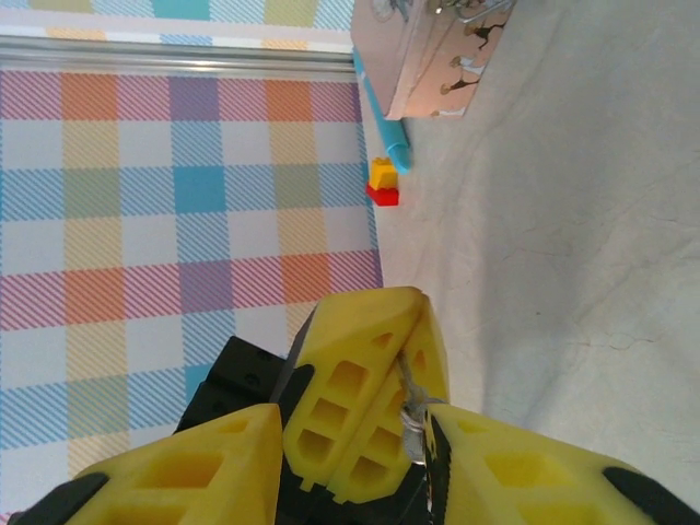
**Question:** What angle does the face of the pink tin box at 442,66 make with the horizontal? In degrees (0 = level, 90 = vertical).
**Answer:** 89 deg.

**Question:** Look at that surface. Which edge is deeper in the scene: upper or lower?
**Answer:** The lower edge.

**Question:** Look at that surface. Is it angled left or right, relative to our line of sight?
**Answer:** Right.

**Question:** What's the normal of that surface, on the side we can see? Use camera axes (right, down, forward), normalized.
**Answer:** x=0.23, y=0.82, z=-0.52

